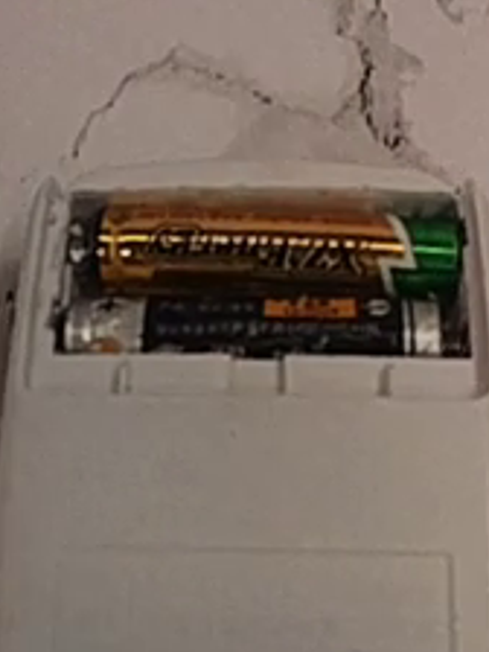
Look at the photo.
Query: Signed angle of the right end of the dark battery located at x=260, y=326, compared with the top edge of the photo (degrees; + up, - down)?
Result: -1
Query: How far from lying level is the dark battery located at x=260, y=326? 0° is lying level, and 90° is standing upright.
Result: 1°
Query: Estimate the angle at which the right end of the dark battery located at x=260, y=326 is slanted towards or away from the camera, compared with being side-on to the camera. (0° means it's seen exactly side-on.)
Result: Towards the camera by 2°
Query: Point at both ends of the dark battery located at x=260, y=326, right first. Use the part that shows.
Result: x=461, y=332 and x=59, y=326
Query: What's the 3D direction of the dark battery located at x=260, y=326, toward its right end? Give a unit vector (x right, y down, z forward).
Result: (1.00, 0.01, -0.05)
